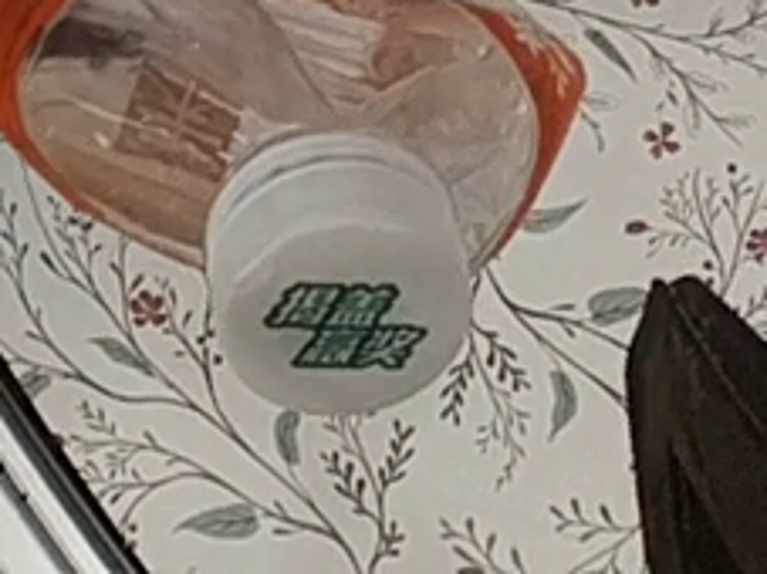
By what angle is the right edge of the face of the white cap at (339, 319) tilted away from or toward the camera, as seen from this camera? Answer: away by 7°
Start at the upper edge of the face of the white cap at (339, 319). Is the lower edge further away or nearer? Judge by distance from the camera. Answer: further away
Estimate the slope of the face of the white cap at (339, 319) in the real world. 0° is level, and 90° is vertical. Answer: 47°
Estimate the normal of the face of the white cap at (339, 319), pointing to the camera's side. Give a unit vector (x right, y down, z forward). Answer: (0.12, 0.65, -0.75)
